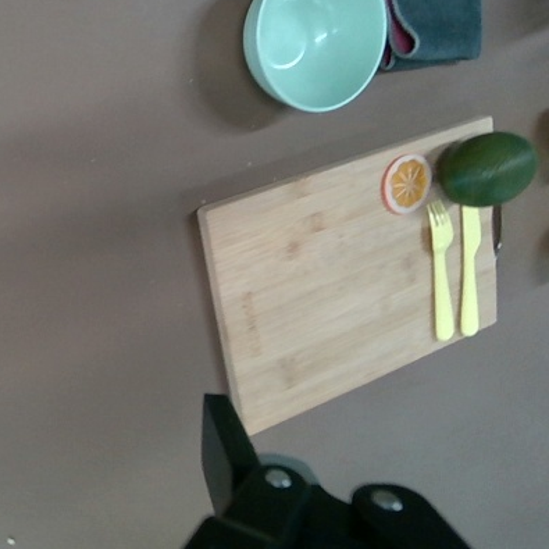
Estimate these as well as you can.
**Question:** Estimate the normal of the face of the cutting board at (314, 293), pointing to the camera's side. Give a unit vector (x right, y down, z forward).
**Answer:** x=0.55, y=0.30, z=-0.78

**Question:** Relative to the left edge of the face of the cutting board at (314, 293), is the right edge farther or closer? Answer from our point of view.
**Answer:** Farther

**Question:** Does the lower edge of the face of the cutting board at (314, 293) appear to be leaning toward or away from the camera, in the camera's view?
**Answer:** Away from the camera

